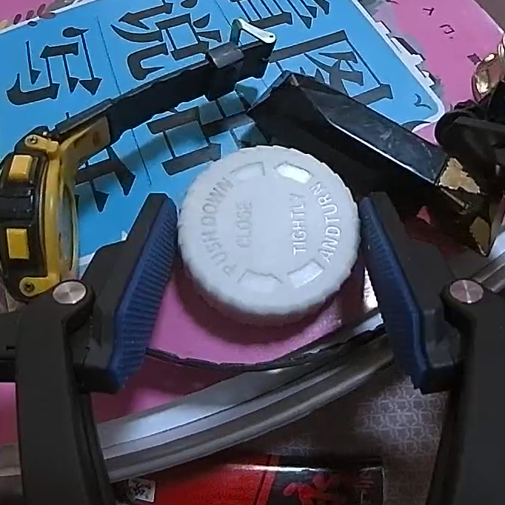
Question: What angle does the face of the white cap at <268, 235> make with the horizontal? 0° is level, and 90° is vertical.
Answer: 7°

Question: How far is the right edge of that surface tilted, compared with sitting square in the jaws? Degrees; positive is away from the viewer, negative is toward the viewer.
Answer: 5

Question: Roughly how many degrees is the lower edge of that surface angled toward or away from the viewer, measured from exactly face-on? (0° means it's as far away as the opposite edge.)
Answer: 11° toward

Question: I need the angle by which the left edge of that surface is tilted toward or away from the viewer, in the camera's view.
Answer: 6° toward

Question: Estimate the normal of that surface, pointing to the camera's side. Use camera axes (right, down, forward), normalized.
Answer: (0.07, -0.16, -0.99)

